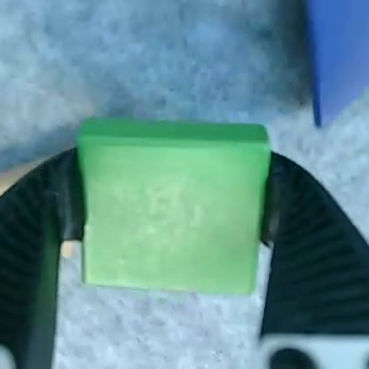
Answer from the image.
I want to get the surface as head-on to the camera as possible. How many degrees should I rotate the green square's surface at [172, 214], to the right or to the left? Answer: turn it right by 3 degrees
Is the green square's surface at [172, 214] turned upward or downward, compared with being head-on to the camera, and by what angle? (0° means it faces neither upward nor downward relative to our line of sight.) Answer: down by 33 degrees
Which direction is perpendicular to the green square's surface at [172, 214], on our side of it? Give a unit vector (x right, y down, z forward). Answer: [-0.03, 0.50, -0.87]
